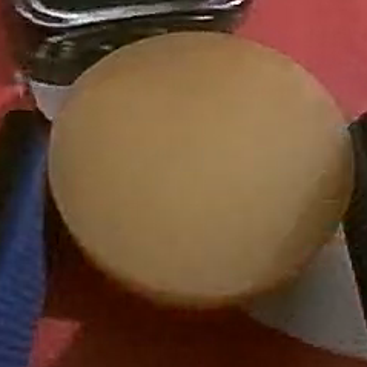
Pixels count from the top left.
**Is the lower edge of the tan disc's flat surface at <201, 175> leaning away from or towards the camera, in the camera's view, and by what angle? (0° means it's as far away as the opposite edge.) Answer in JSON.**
{"direction": "towards", "degrees": 20}

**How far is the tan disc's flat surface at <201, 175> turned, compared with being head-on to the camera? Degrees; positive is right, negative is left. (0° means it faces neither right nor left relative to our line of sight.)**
3

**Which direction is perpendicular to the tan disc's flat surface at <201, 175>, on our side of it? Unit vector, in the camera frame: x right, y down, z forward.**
x=0.03, y=-0.33, z=-0.94

